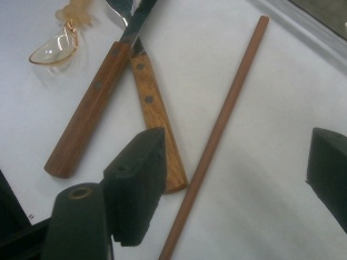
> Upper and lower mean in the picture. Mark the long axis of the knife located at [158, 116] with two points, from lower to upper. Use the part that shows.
[183, 188] and [131, 40]
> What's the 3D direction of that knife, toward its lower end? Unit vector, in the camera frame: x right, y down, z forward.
[0.32, 0.88, -0.36]
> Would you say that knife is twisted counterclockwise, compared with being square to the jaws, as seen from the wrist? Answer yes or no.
yes
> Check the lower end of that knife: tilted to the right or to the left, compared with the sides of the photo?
to the right
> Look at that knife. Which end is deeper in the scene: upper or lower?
the upper end
